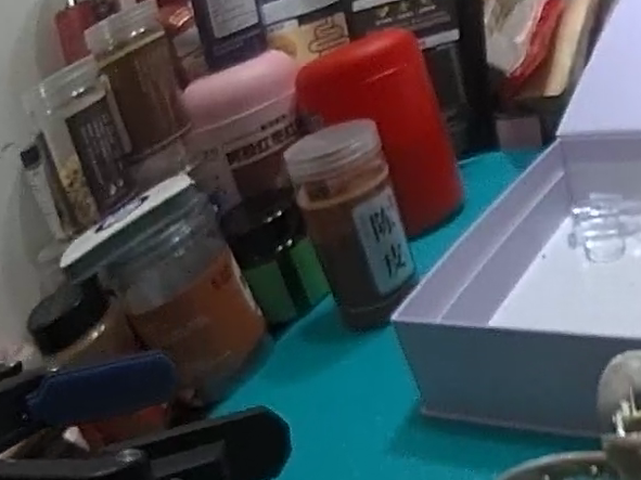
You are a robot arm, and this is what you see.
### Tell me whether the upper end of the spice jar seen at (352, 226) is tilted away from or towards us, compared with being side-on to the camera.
towards us

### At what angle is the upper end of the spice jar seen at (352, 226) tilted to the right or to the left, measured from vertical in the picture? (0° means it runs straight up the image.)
to the left by 19°

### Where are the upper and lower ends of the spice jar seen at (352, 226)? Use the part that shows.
(321, 129) and (388, 321)

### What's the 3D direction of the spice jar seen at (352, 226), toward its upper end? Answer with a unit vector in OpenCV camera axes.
(-0.36, -0.88, -0.32)

